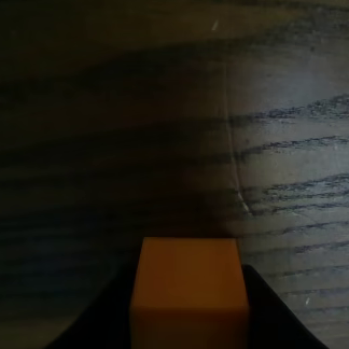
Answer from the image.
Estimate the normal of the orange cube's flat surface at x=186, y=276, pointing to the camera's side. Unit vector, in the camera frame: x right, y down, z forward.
[0.02, -0.89, -0.45]
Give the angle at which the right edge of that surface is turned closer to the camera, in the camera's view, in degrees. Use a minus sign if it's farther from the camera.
-3
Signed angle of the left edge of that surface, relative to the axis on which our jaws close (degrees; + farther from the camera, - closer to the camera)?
-3
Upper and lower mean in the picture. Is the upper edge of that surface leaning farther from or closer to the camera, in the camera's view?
farther
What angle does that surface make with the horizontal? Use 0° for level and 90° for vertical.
85 degrees
